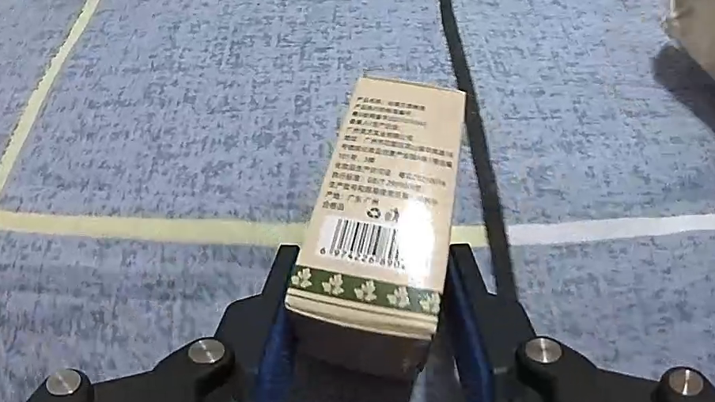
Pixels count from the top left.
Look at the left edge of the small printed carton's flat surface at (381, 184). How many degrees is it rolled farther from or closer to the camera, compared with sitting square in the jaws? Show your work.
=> Normal (right, down, forward): x=-0.05, y=-0.60, z=-0.80
Line between the fingertips: x=1.00, y=0.01, z=-0.03
Result: 2 degrees farther
